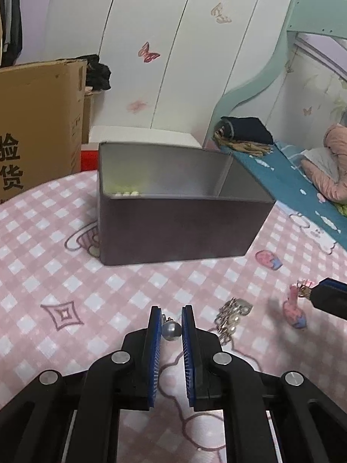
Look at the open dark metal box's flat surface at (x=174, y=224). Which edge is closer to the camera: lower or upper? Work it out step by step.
Normal (right, down, forward): x=0.26, y=0.69, z=-0.67
Result: Upper.
